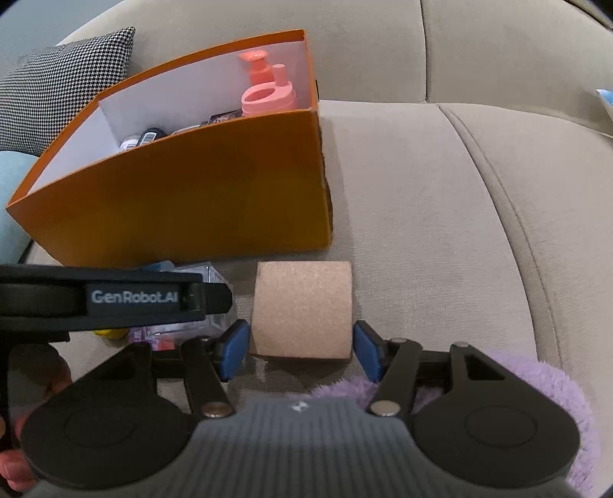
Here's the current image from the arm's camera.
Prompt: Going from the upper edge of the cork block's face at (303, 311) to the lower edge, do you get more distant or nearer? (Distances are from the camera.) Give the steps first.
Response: Normal (right, down, forward): [-0.13, -0.45, -0.89]
Result: Nearer.

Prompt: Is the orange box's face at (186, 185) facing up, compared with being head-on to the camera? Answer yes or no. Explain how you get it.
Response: Normal (right, down, forward): [0.01, 0.81, -0.58]
Result: No.

